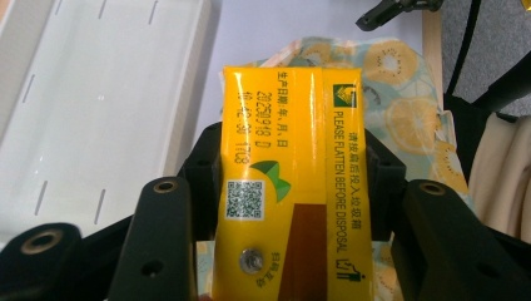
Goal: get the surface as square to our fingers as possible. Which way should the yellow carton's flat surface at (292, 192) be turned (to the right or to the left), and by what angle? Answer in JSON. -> {"turn": "left", "degrees": 1}
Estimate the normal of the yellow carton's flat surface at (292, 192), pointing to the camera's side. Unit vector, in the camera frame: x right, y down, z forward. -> (0.02, -0.22, -0.98)
